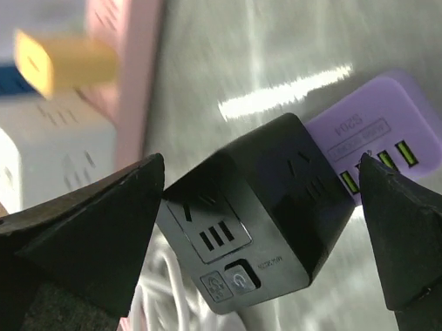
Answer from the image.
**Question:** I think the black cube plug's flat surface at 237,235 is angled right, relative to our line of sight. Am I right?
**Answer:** No

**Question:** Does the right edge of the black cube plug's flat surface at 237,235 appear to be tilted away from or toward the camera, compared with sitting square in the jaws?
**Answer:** Toward the camera

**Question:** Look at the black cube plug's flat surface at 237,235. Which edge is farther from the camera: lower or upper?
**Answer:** The lower edge

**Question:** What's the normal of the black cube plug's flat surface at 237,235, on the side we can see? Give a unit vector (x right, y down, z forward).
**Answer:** [-0.54, 0.32, -0.78]

